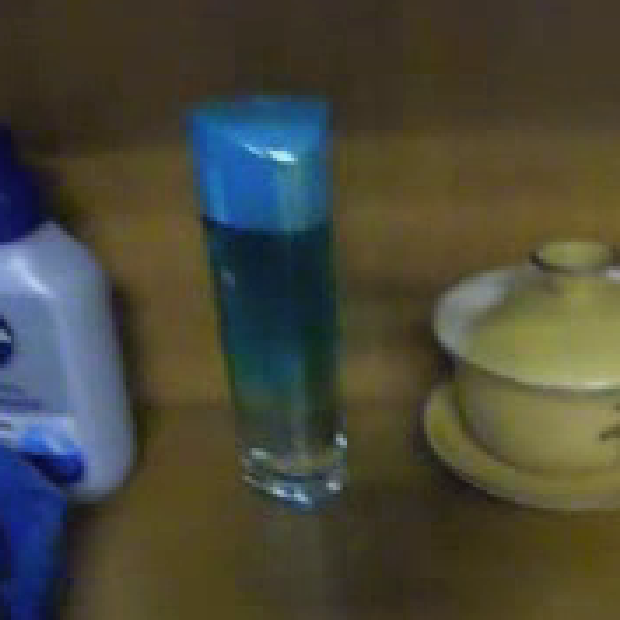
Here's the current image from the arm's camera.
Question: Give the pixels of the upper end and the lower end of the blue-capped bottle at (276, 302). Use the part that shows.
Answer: (258, 97) and (295, 507)

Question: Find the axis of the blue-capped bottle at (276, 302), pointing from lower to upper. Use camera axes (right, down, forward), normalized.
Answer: x=-0.05, y=-0.85, z=-0.53

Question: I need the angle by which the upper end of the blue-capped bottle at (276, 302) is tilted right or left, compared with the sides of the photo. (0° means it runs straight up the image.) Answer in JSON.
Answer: {"direction": "left", "degrees": 5}

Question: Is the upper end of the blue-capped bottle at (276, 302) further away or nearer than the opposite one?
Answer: Nearer.

